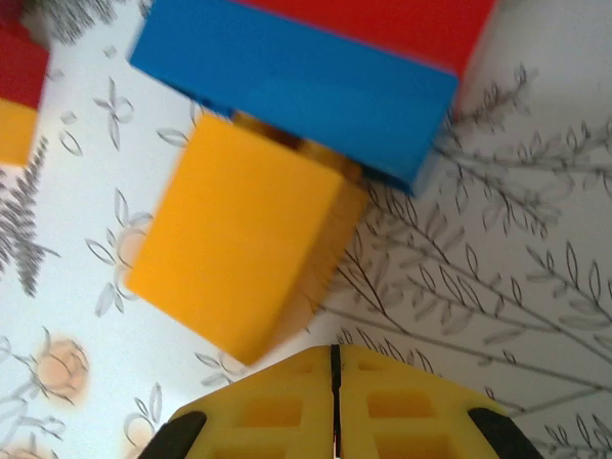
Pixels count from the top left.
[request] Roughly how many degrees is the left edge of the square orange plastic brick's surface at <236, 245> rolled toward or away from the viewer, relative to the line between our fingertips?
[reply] 12 deg away
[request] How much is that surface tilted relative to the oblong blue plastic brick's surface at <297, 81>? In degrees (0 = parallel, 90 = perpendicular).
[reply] 2 deg
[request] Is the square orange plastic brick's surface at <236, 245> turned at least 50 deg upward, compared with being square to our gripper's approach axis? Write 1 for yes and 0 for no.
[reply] 0
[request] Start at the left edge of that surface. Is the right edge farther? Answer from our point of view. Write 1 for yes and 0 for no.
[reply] 0
